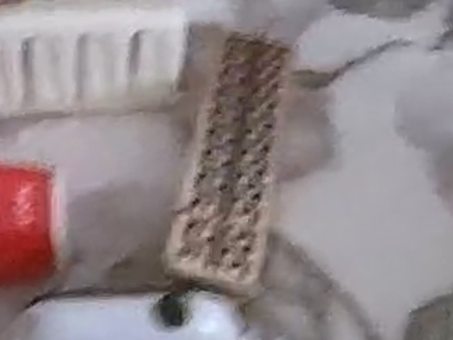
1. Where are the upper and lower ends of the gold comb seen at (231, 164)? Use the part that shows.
(250, 35) and (208, 294)
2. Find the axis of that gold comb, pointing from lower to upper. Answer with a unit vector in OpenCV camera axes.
x=0.14, y=-0.72, z=0.68
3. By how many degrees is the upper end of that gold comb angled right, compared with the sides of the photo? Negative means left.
9
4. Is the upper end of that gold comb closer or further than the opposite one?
further
